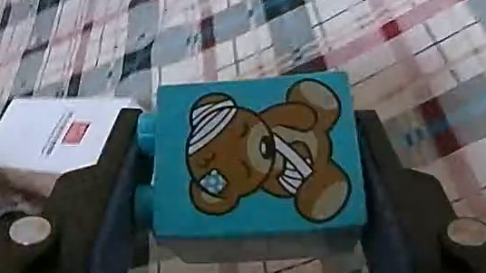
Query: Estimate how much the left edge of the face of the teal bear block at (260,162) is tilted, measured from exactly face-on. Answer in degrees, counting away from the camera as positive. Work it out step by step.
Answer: Normal (right, down, forward): x=-0.10, y=-0.39, z=-0.92
Result: 5
